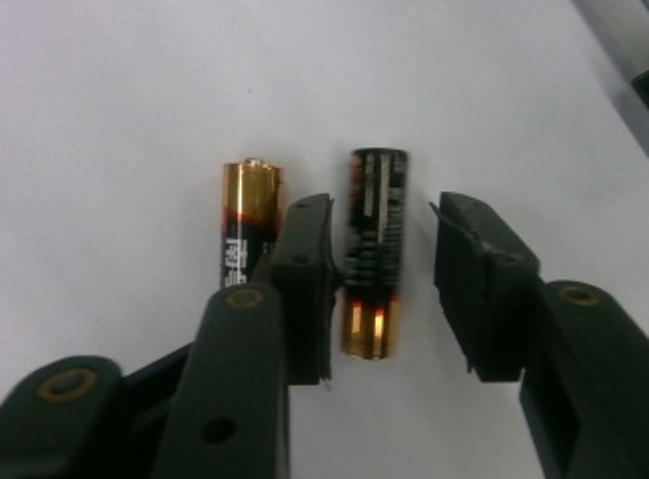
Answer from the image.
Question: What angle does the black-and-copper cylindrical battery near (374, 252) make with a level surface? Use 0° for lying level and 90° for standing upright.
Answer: 0 deg.

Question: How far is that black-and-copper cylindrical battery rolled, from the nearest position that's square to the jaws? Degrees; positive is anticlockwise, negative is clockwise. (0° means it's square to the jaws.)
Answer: -4

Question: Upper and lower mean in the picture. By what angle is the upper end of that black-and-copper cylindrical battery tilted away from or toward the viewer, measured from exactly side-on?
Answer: 8 deg toward the viewer.

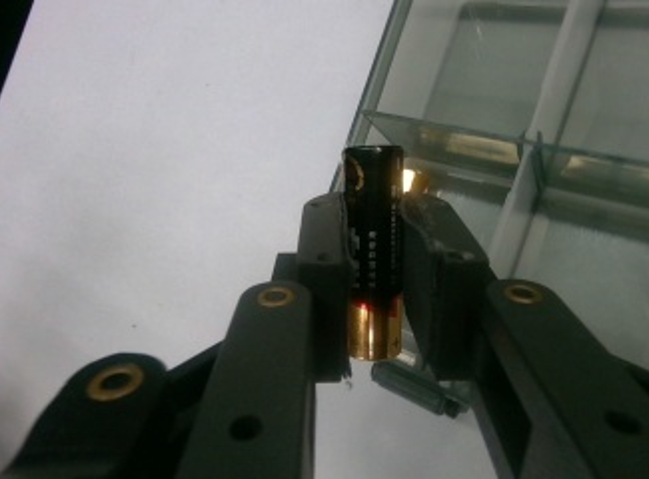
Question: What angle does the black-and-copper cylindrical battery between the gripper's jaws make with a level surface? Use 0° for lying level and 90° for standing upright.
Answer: 20 deg.

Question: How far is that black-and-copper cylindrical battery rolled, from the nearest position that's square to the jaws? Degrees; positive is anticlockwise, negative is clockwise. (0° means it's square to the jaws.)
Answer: 3

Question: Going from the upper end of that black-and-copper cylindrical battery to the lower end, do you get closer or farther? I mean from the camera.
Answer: Farther.

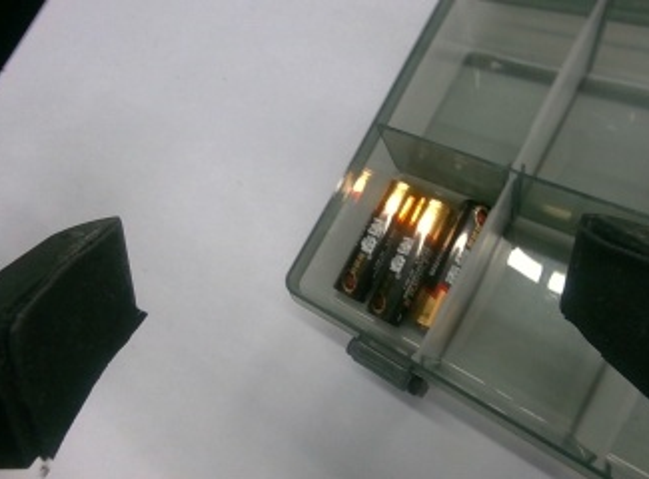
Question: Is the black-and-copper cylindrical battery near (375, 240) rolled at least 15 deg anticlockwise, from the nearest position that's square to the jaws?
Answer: Nope.

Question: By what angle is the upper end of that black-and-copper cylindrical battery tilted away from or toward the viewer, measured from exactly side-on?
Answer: 11 deg away from the viewer.

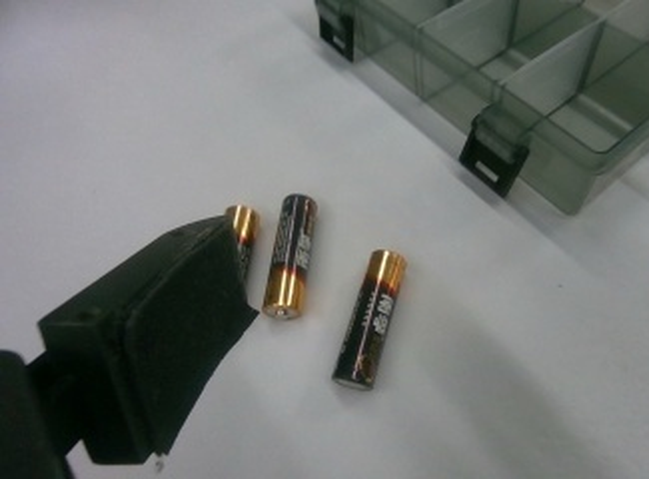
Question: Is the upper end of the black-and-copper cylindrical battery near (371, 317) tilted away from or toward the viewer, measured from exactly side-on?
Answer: Away from the viewer.

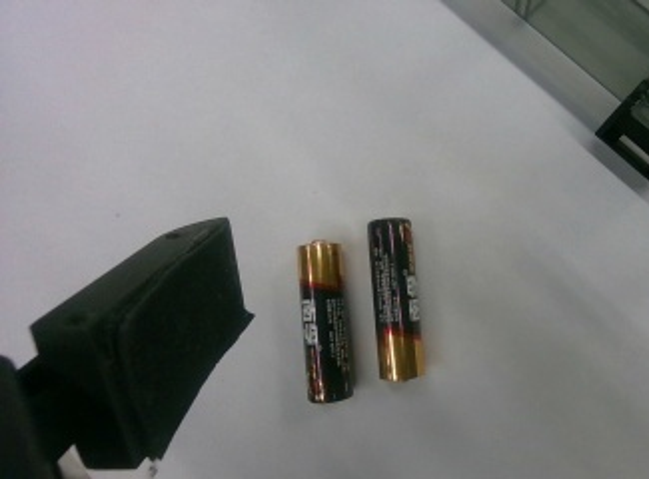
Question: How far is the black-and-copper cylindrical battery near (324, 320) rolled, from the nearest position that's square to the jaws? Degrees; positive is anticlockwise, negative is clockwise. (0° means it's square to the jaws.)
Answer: 7

